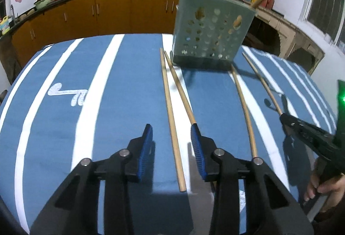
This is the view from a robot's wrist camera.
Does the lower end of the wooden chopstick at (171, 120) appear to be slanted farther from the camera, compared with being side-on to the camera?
no

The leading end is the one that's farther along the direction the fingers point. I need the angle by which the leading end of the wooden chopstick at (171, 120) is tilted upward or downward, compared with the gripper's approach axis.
34 deg up

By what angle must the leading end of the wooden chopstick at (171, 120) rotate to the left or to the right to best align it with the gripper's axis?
turn it 9 deg right

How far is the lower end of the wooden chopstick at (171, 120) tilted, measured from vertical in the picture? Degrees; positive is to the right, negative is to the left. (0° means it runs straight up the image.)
9

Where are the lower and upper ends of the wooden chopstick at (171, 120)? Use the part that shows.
(183, 191) and (160, 48)

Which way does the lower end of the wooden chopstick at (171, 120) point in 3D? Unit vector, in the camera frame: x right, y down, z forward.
[0.14, 0.85, -0.52]

